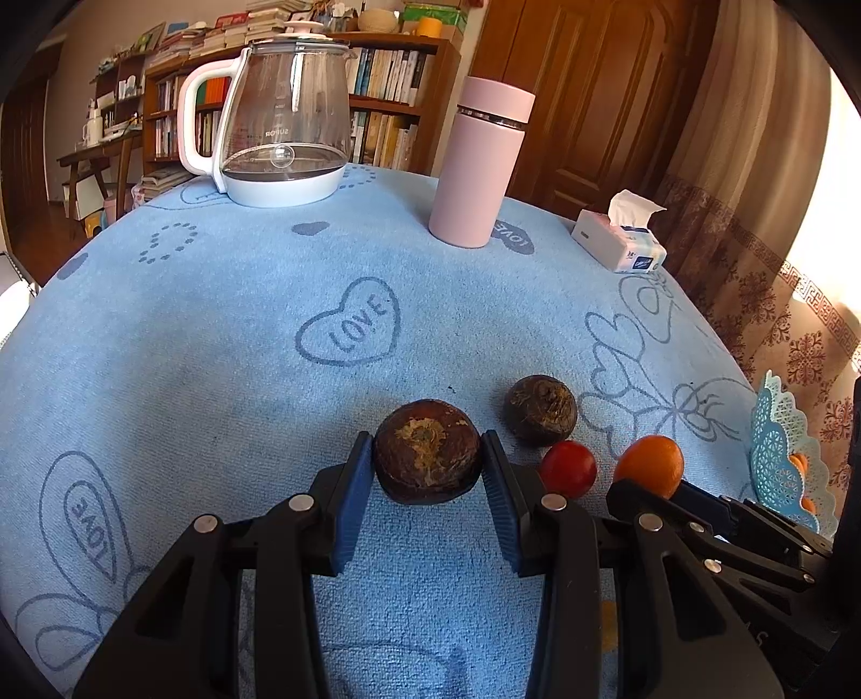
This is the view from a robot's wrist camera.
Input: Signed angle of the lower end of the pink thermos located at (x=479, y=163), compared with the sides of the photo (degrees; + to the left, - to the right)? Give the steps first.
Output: Ends: lower (x=453, y=246); upper (x=505, y=83)
Result: 18
